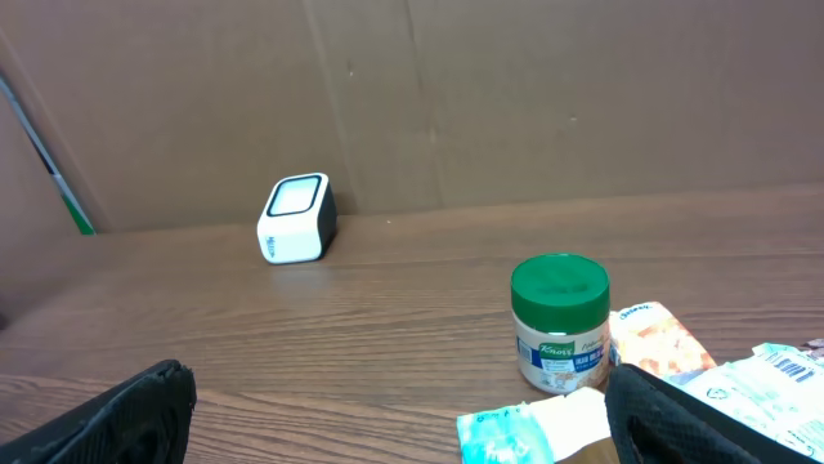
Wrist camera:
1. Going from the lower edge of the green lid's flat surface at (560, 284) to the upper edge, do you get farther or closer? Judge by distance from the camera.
Farther.
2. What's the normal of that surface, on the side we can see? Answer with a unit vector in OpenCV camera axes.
(-0.21, -0.85, -0.48)
